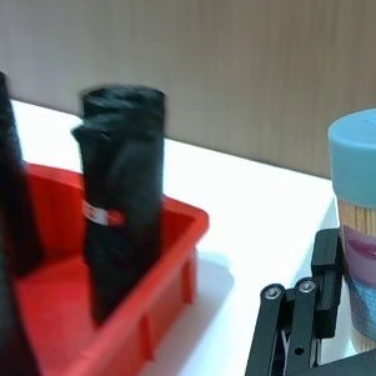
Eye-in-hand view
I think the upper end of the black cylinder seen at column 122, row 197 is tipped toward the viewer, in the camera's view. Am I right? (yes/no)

yes

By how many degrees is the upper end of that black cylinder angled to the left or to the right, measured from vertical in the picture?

1° right

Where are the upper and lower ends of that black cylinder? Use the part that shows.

column 124, row 85 and column 120, row 319

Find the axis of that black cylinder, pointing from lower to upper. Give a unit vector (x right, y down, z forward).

[0.02, -0.85, -0.53]

